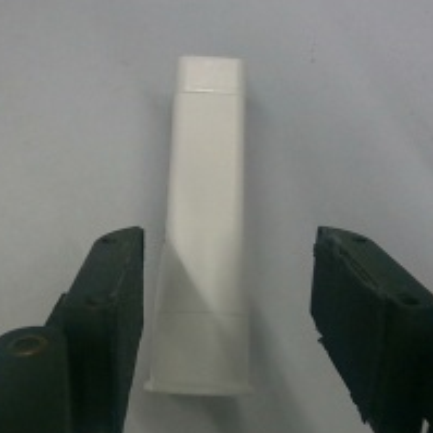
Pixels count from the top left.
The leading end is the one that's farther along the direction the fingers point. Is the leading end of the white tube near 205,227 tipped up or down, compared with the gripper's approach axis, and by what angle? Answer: up by 55°
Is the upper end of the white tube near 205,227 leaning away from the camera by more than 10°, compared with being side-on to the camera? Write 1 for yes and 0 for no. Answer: 1
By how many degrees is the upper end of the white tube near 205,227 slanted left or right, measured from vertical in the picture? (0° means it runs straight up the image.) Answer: right by 2°
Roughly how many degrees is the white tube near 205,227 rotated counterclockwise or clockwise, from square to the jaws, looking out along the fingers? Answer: clockwise by 3°
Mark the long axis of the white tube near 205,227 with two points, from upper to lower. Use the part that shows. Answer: 211,58 and 198,394
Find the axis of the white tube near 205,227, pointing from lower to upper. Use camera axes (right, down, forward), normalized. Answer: x=0.03, y=-0.94, z=0.33
